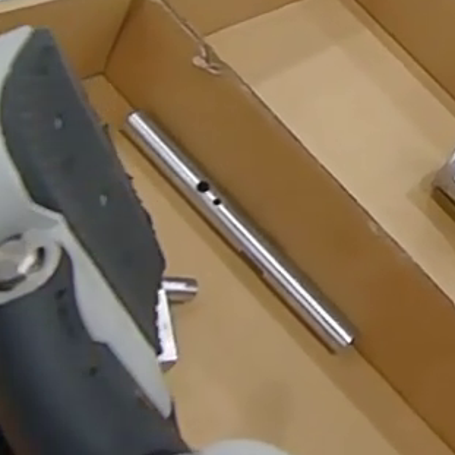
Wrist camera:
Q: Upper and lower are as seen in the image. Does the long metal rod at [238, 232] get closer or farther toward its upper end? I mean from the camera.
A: farther
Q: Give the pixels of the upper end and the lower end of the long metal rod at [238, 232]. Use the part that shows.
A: [127, 116] and [350, 348]
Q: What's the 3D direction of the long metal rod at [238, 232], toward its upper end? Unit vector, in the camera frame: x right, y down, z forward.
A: x=-0.68, y=-0.72, z=0.15
